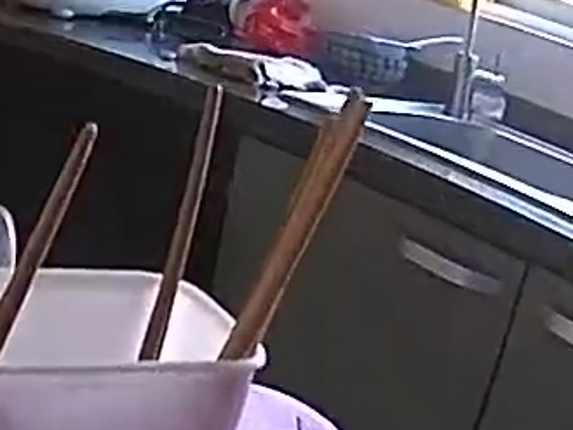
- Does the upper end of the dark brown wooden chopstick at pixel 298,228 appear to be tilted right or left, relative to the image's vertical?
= right
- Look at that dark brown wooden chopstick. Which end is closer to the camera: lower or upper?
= the upper end
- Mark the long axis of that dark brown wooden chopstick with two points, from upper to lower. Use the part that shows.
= 359,90 and 231,364
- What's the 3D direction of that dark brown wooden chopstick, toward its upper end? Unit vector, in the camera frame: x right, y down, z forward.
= x=0.43, y=-0.88, z=-0.20
